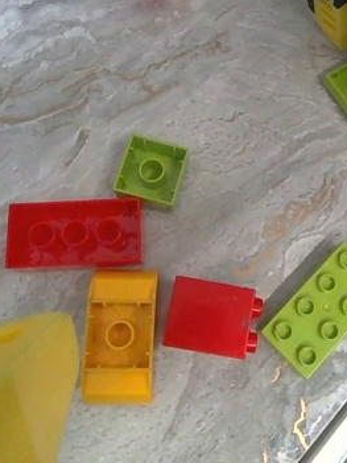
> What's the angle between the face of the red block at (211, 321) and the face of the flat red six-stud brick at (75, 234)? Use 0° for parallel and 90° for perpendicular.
6°
